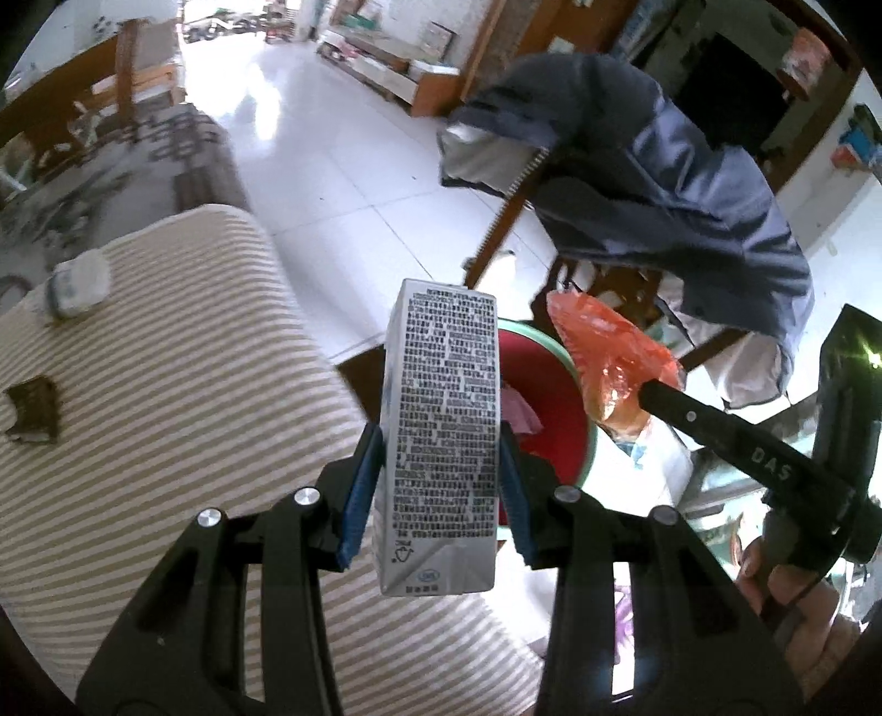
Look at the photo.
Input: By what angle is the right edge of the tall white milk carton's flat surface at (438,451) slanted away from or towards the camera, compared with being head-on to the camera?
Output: 12° away from the camera.
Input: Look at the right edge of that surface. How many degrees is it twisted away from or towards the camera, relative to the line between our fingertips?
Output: 11° away from the camera.
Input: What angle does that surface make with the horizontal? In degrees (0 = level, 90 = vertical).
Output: 9°.
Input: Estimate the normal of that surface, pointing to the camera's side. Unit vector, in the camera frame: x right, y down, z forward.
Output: [0.22, -0.32, -0.92]
